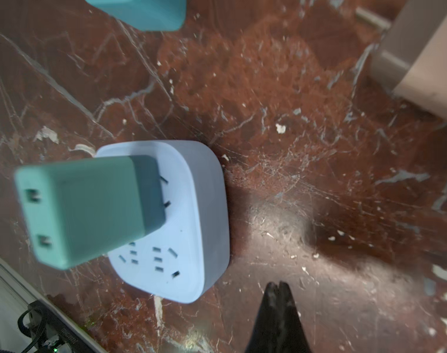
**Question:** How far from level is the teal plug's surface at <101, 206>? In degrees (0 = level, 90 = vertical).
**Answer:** 89°

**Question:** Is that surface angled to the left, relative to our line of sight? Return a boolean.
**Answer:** false

